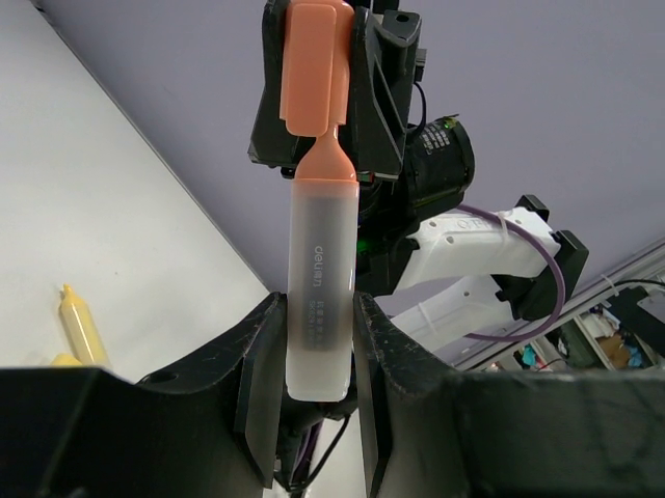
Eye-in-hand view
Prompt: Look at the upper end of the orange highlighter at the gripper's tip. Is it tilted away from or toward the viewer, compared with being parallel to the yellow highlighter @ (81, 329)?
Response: Toward

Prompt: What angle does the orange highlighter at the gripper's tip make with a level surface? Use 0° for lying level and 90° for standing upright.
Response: 35°

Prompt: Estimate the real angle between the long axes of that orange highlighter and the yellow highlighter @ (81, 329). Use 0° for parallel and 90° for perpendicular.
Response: 37°

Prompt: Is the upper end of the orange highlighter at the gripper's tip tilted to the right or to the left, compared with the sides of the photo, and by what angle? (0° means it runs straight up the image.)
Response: 1° left

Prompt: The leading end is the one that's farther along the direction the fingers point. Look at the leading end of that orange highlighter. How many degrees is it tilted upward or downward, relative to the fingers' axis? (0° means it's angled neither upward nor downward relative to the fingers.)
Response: 45° up

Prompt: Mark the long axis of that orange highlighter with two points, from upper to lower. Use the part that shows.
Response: (316, 0) and (324, 401)

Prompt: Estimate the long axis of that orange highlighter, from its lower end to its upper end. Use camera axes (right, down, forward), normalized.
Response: (-0.02, -1.00, -0.10)

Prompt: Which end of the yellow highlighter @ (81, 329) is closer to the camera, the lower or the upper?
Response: Lower

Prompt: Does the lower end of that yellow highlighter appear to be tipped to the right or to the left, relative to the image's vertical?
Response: Right

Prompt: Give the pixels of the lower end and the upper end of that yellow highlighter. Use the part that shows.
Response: (99, 373) and (63, 285)

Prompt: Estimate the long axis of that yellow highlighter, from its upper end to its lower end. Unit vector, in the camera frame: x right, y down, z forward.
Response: (0.51, 0.82, -0.27)

